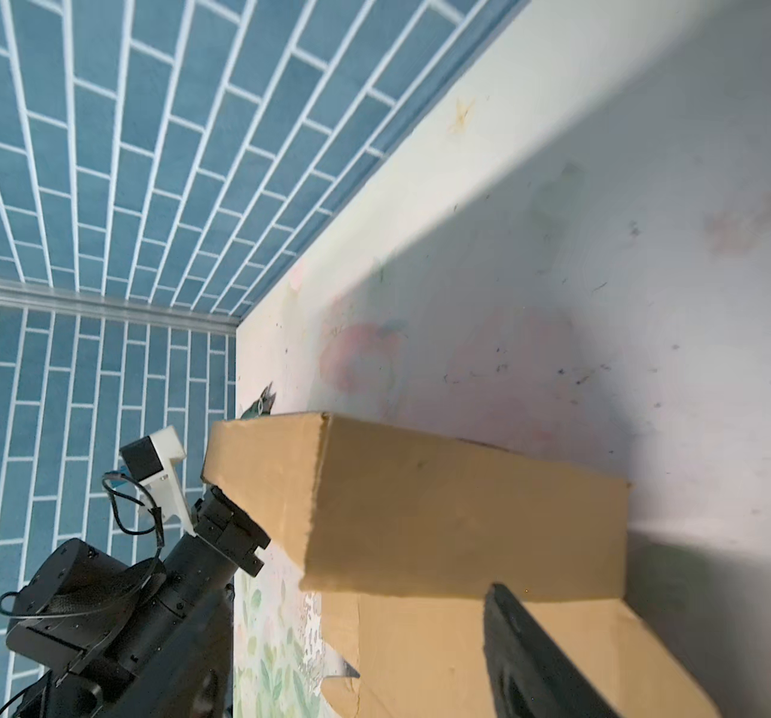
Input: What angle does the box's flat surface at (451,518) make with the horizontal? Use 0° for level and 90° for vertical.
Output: 88 degrees
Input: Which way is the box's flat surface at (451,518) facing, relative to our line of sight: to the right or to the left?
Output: right
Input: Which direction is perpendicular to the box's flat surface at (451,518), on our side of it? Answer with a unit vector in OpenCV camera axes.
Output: (0.57, -0.05, -0.82)
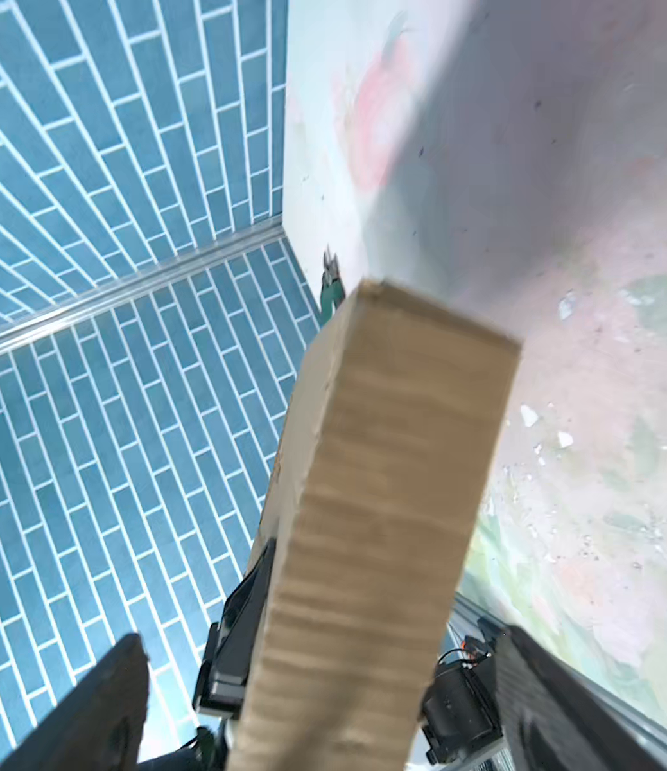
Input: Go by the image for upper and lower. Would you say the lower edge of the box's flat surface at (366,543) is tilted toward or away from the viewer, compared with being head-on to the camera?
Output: away
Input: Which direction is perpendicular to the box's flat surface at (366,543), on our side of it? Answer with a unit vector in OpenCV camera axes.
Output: (0.17, 0.07, -0.98)
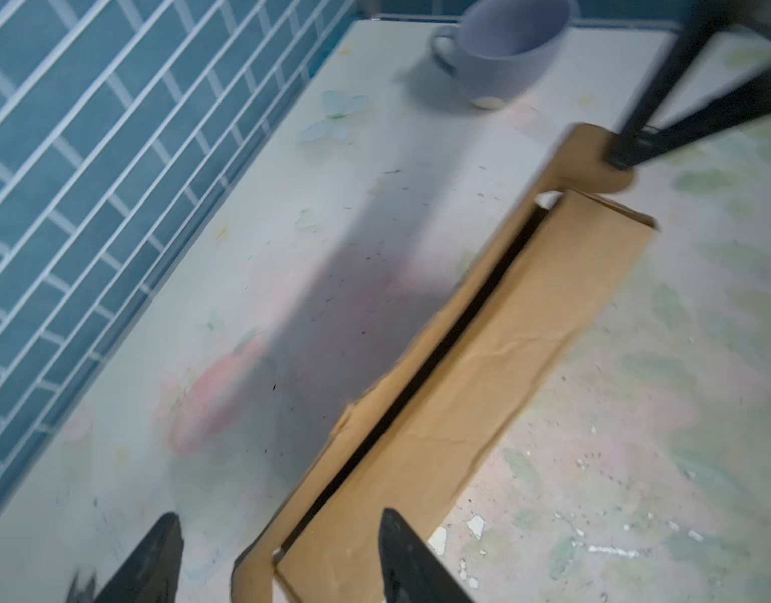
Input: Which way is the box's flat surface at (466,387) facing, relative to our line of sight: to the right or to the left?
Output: right
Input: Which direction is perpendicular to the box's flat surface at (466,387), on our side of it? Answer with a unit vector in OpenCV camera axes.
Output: (0.07, -0.34, -0.94)
